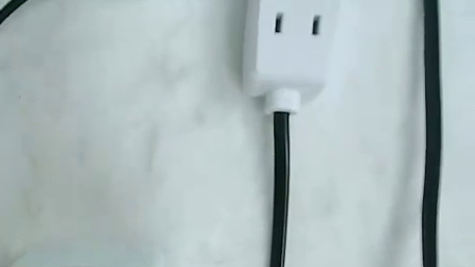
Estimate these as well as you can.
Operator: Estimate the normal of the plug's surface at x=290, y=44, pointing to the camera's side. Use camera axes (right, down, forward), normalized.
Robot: x=0.12, y=-0.22, z=-0.97
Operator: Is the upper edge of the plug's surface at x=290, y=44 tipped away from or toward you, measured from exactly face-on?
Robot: Away from me
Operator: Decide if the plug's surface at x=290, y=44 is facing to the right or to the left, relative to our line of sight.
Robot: To the right
